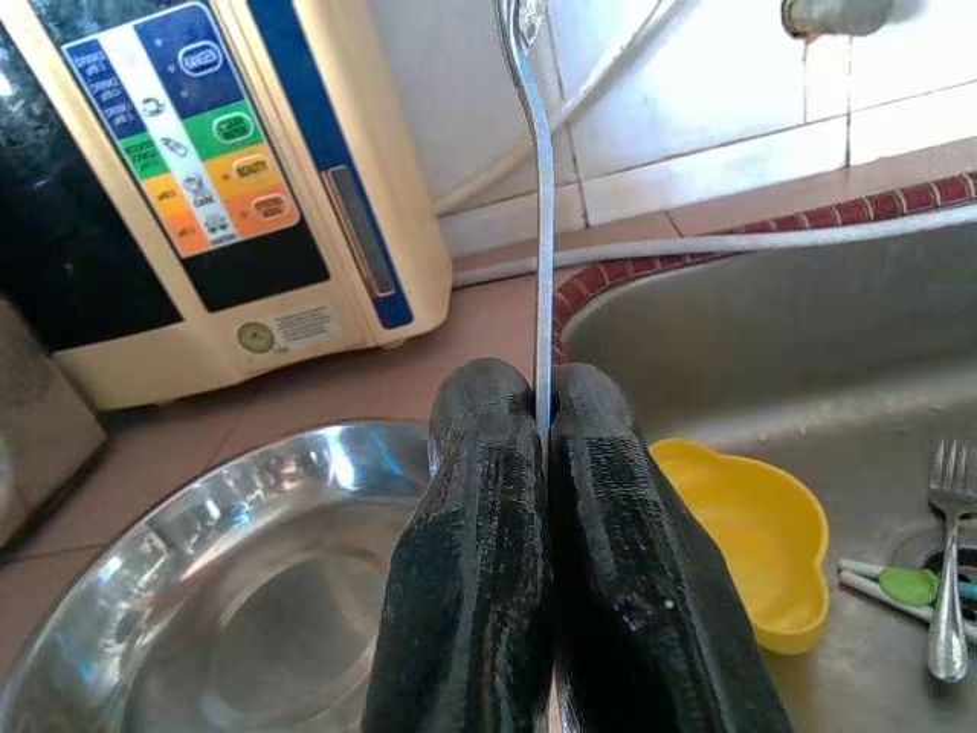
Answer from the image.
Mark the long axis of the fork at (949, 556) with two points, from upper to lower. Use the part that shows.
(955, 440) and (944, 681)
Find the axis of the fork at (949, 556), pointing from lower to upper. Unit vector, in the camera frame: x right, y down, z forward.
x=0.54, y=-0.54, z=0.65
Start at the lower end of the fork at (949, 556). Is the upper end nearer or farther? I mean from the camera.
farther
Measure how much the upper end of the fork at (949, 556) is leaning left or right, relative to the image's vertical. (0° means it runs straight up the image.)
3° right
